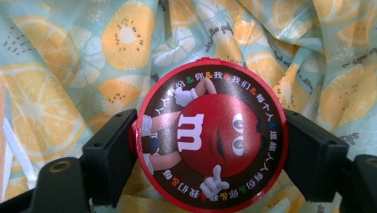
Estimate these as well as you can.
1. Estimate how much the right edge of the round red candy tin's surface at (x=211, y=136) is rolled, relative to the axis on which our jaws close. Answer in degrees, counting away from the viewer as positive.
1
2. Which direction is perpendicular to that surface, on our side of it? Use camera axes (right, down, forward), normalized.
[0.03, -0.02, -1.00]
